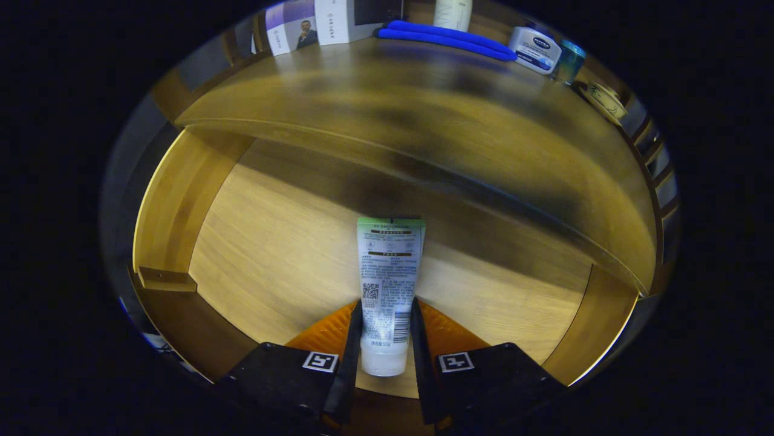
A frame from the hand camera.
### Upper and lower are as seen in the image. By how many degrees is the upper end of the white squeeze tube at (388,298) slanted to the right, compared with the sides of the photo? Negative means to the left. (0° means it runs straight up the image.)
3

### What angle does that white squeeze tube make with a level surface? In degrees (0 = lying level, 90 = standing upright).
13°

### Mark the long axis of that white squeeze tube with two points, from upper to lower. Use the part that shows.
(392,217) and (383,377)

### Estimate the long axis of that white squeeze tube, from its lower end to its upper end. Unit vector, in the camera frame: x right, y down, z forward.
(0.05, -1.00, 0.03)

